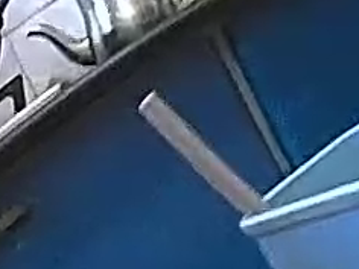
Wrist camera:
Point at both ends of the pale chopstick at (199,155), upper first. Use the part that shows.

(143,97) and (257,212)

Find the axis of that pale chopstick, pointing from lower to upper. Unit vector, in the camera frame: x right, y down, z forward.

[-0.72, -0.68, -0.14]

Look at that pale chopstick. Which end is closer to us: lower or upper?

The upper end.

